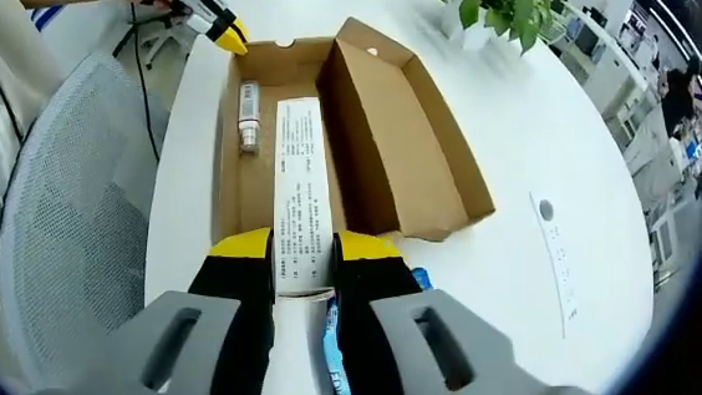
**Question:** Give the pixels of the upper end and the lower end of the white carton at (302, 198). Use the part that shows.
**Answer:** (303, 97) and (301, 298)

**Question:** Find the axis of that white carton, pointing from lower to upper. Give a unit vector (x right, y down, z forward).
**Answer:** [-0.07, -0.95, 0.32]

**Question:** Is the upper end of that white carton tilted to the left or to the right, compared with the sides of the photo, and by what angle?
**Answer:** Right by 1 deg

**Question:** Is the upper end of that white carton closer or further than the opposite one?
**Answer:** Further

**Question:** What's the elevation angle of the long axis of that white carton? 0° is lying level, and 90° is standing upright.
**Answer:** 4 deg

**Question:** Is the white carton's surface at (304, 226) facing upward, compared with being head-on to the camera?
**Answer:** Yes

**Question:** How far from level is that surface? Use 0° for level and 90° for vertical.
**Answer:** 5 deg

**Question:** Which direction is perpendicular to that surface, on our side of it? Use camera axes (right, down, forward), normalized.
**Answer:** [0.16, -0.31, -0.94]

